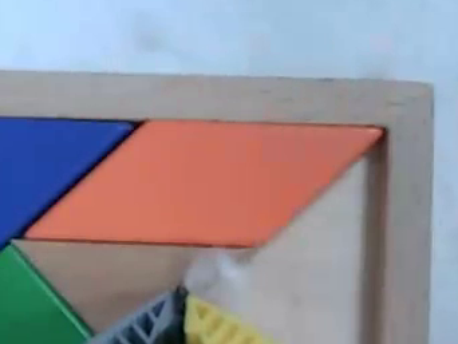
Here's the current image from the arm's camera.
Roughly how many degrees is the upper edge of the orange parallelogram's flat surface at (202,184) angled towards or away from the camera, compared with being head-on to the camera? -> 8° away from the camera
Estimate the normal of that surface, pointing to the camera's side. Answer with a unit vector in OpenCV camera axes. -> (0.01, -0.16, -0.99)
